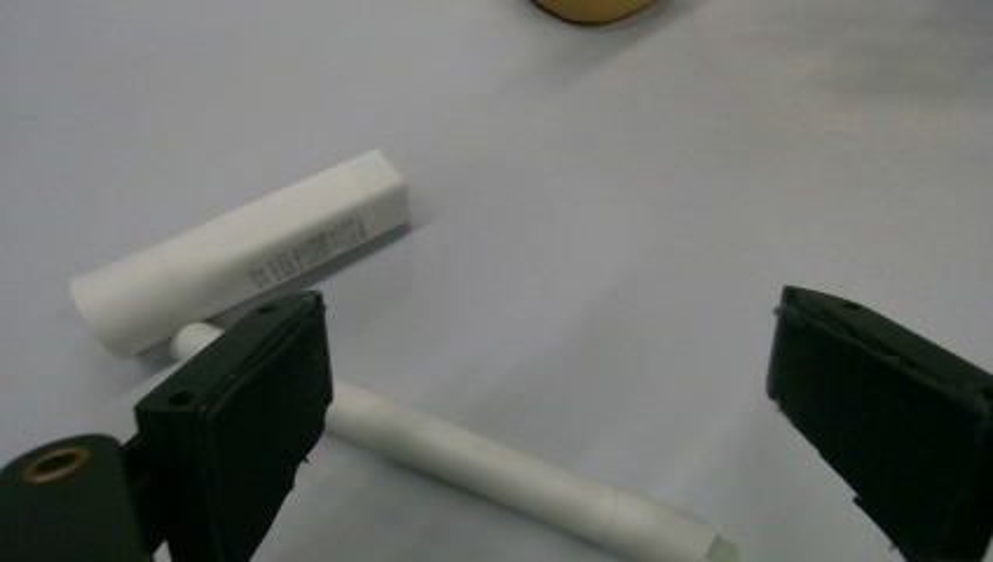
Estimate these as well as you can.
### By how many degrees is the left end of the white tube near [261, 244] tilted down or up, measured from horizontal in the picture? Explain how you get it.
Ends: left [89, 324]; right [401, 178]
Result: down by 25 degrees

